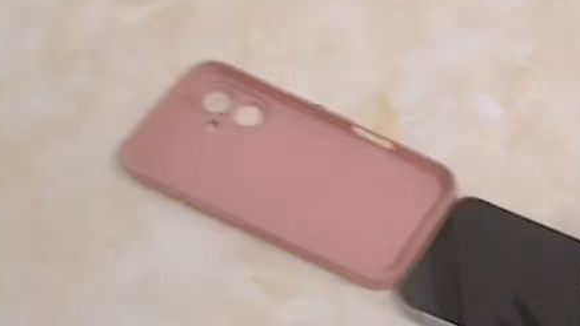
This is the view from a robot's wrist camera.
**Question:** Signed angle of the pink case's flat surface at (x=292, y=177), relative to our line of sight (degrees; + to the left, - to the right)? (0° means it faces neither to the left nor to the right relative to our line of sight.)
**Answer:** 12

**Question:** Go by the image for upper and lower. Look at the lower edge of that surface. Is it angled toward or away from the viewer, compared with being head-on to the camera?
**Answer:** Toward

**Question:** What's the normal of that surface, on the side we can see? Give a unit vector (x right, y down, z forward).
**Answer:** x=-0.15, y=-0.68, z=-0.72

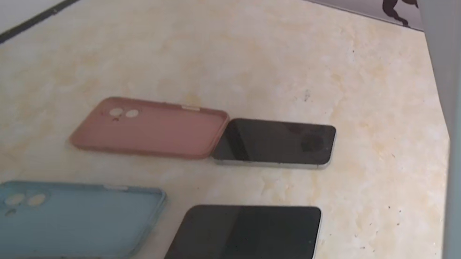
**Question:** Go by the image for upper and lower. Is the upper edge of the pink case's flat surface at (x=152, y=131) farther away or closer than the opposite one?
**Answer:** Farther away

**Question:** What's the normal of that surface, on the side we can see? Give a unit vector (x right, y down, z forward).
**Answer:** x=-0.20, y=-0.65, z=-0.73

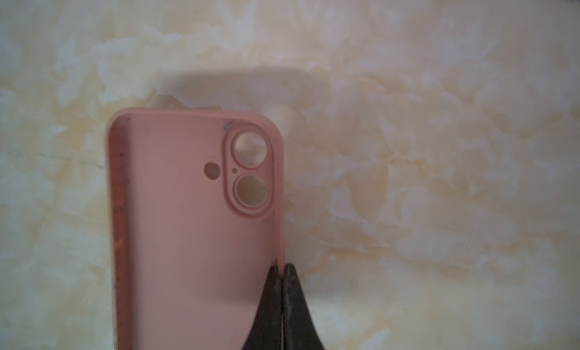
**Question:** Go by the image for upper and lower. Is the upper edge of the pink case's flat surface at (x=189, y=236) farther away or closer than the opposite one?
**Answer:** Closer

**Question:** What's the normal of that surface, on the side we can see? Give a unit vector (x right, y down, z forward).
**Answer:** x=0.02, y=0.10, z=-0.99

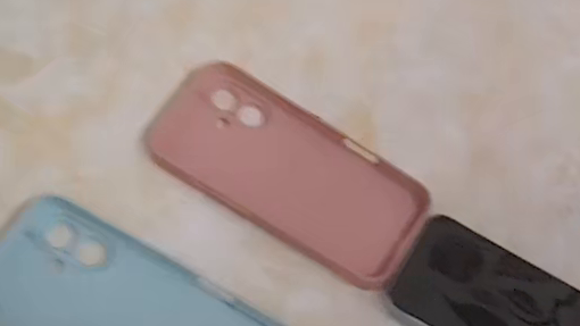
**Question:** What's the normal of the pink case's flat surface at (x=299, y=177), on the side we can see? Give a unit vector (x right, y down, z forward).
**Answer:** x=0.07, y=-0.64, z=-0.77

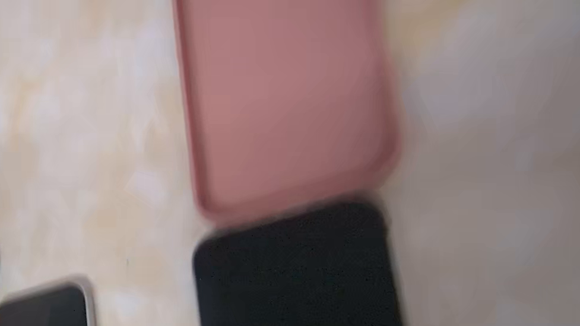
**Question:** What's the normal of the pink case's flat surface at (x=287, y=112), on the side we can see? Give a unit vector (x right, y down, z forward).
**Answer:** x=-0.13, y=-0.38, z=-0.92

